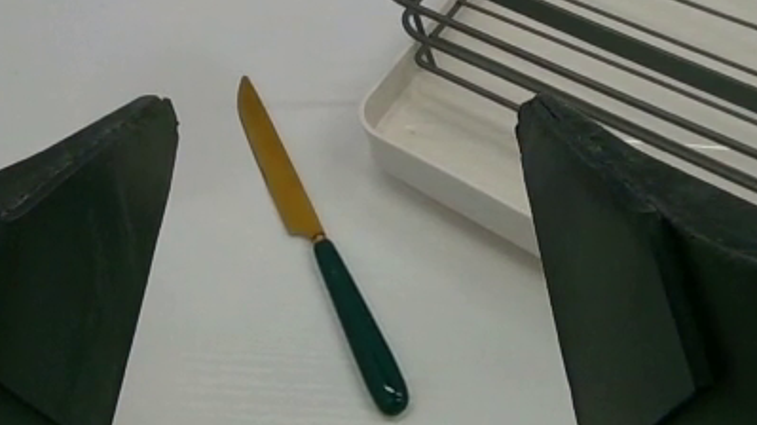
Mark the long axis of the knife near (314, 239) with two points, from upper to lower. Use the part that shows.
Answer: (234, 82) and (403, 410)
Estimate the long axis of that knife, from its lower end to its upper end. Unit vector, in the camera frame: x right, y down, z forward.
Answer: [-0.46, -0.74, 0.49]
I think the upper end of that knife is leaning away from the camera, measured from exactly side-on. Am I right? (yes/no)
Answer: yes
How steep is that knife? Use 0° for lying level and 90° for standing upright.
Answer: 3°
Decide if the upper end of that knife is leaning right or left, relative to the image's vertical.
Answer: left
